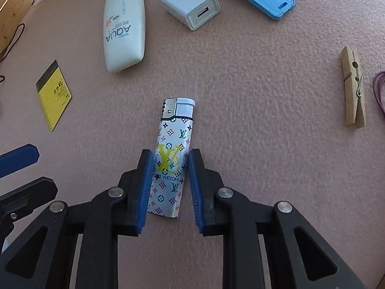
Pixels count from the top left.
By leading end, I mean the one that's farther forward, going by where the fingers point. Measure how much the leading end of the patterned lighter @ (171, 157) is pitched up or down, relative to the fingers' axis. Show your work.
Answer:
Ends: upper (178, 97); lower (162, 217)
Axis, lower to upper (right, down, forward): (0.11, -0.99, 0.08)
Fingers: (-0.11, -0.44, 0.89)
Result: Up by 60°
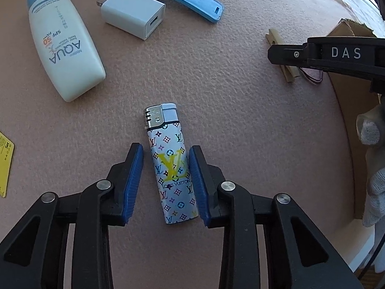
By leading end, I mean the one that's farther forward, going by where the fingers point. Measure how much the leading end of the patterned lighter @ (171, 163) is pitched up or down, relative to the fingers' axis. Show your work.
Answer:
Ends: upper (160, 104); lower (182, 221)
Axis, lower to upper (right, down, forward): (-0.20, -0.98, 0.09)
Fingers: (-0.14, -0.48, 0.87)
Result: Up by 54°
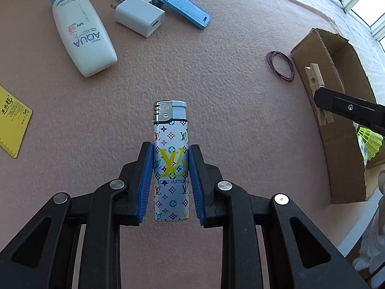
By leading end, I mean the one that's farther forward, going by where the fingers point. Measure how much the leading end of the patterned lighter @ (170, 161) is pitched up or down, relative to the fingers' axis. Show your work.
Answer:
Ends: upper (169, 100); lower (171, 221)
Axis, lower to upper (right, down, forward): (-0.04, -0.99, 0.10)
Fingers: (-0.11, -0.49, 0.87)
Result: Up by 55°
